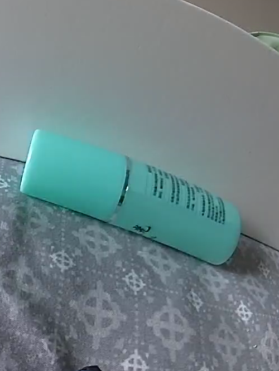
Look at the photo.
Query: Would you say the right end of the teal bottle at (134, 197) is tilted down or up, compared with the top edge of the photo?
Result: Down.
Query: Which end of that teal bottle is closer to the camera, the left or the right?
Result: The left end.
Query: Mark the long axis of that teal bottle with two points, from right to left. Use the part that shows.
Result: (236, 246) and (26, 159)
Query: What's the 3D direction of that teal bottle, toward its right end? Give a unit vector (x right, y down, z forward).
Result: x=0.91, y=0.33, z=0.25
